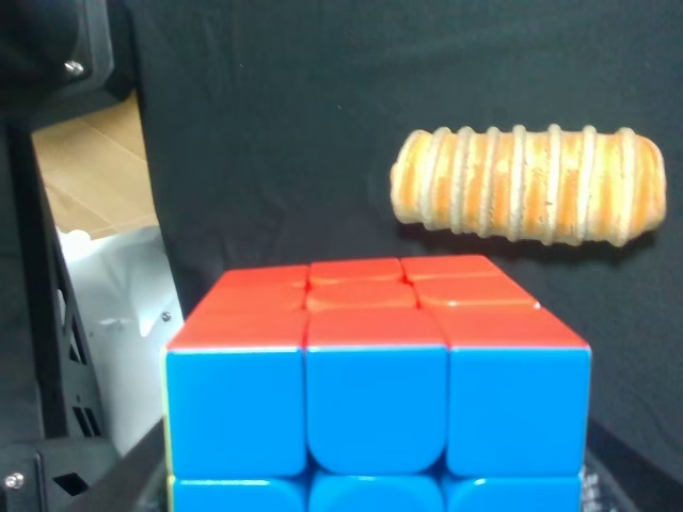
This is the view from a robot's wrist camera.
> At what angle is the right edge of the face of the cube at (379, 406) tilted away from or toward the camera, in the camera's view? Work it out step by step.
Normal (right, down, forward): [0.03, 0.20, -0.98]
Result: 5° away from the camera
